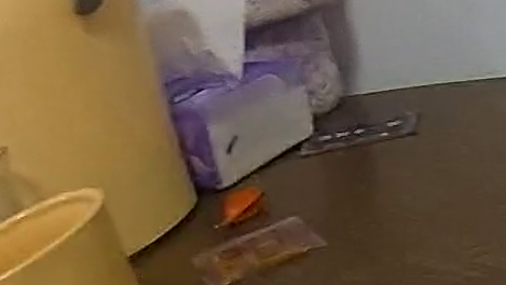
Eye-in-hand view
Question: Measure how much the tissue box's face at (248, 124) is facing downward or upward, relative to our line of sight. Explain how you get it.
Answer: Normal (right, down, forward): [0.64, -0.01, -0.77]
Result: Upward by 2 degrees

